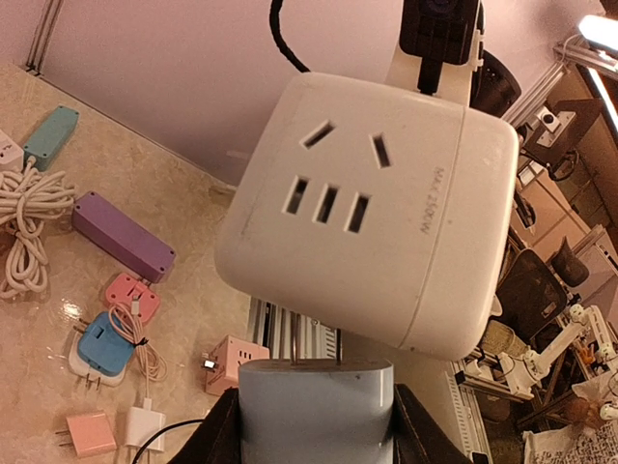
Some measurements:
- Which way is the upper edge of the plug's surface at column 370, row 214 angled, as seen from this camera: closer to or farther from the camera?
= farther
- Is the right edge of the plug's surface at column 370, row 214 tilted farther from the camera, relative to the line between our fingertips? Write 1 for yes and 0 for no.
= 0
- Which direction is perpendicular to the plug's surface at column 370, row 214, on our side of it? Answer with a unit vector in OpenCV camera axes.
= (-0.17, -0.24, -0.95)
